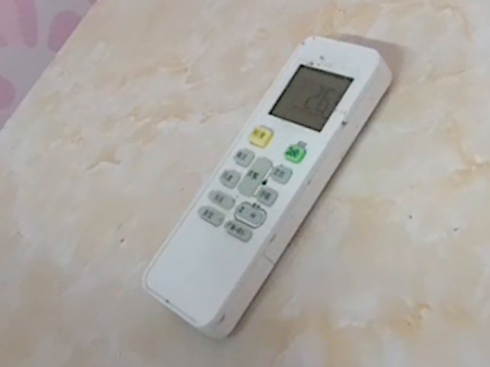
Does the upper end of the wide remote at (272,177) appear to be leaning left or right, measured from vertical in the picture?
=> right
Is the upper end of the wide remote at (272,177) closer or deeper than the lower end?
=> deeper
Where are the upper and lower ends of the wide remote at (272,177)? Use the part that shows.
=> (360,39) and (182,318)
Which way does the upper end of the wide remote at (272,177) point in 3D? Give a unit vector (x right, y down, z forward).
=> x=0.56, y=-0.81, z=0.17
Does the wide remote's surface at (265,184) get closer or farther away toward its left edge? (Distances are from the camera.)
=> farther away
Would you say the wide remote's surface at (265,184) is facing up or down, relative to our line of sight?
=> up
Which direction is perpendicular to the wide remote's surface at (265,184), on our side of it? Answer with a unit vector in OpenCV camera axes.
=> x=-0.59, y=-0.53, z=-0.61
